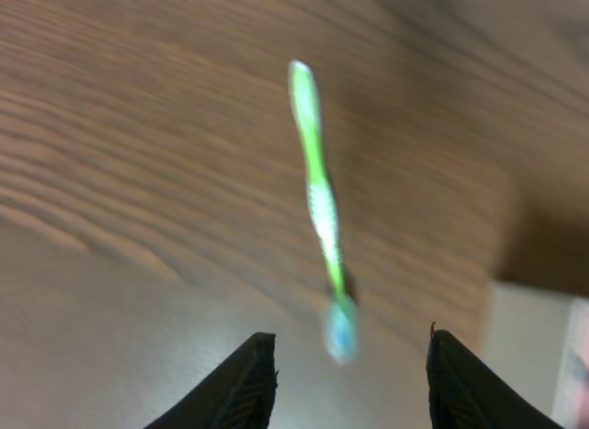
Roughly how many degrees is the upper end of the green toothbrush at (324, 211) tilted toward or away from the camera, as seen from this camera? 2° away from the camera.
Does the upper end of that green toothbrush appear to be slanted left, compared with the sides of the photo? Yes.
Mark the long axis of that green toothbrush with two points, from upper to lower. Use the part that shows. (297, 59) and (351, 361)
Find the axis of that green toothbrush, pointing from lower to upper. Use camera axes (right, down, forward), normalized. (-0.17, -0.98, 0.04)
